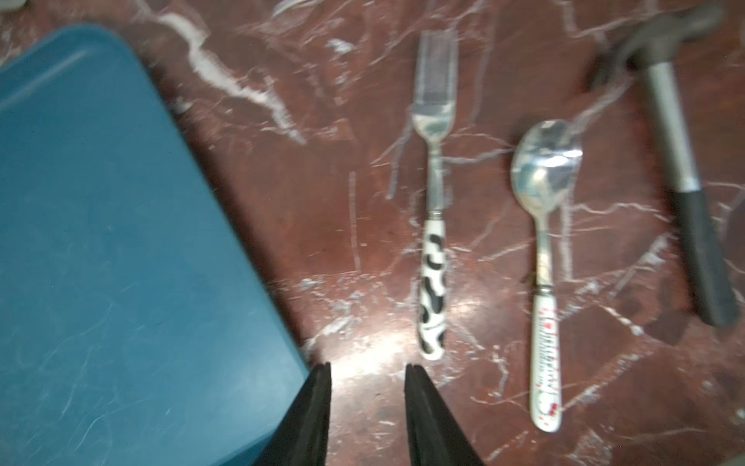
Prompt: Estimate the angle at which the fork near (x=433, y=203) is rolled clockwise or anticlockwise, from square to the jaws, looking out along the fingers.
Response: 0 degrees

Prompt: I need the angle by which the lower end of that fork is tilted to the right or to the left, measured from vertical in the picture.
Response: 0 degrees

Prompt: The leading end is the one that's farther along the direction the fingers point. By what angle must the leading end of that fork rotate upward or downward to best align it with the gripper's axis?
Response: turn it down by 63 degrees

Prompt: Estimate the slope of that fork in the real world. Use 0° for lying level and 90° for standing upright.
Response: 4 degrees

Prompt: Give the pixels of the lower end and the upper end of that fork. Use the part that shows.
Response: (x=432, y=360) and (x=435, y=29)

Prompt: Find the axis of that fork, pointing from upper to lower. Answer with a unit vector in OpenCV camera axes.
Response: [-0.01, 1.00, 0.00]

